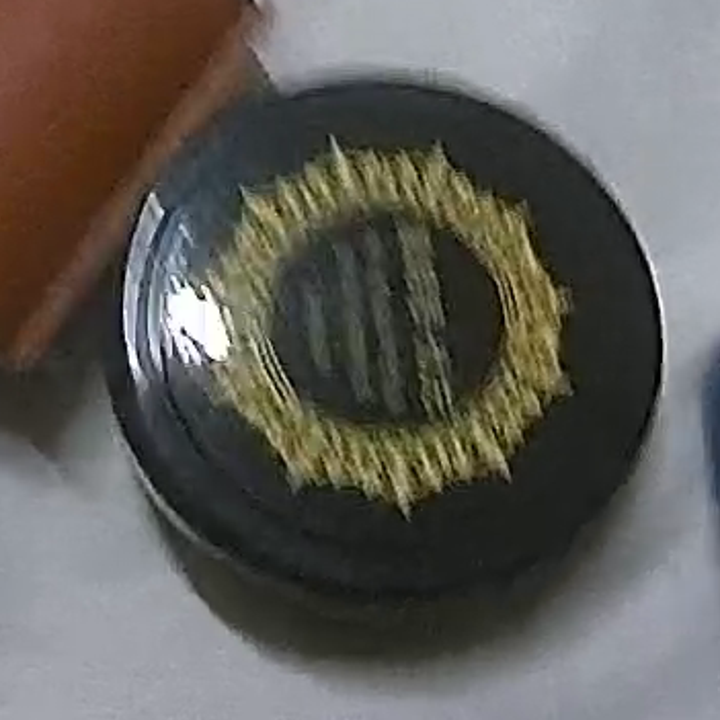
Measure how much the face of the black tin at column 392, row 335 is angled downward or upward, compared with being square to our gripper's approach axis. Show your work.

Normal (right, down, forward): [0.09, -0.24, -0.97]
Fingers: [-0.03, -0.52, 0.86]
Result: Upward by 45°

